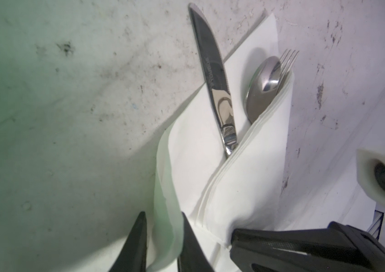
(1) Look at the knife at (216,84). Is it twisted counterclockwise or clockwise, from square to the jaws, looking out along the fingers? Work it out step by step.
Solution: Ends: upper (195,0); lower (234,155)
Axis, lower to upper (right, down, forward): [-0.30, -0.89, -0.35]
Fingers: [-0.18, -0.46, 0.87]
Result: CCW
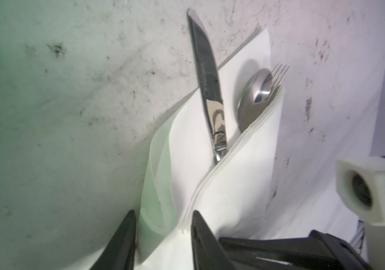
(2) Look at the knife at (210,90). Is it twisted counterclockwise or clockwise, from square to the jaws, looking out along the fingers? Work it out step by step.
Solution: Ends: upper (193,7); lower (224,162)
Axis, lower to upper (right, down, forward): [-0.23, -0.94, -0.27]
Fingers: [-0.17, -0.46, 0.87]
Result: CCW
